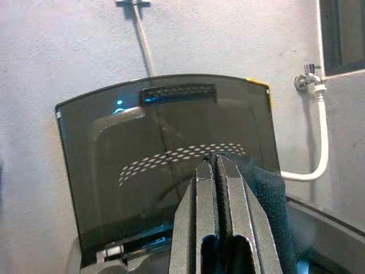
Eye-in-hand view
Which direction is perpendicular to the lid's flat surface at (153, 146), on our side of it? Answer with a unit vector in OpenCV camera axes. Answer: [0.36, 0.06, -0.93]
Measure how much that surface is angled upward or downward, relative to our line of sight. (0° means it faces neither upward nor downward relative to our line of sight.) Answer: 6 degrees downward
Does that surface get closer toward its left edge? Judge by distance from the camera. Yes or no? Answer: yes
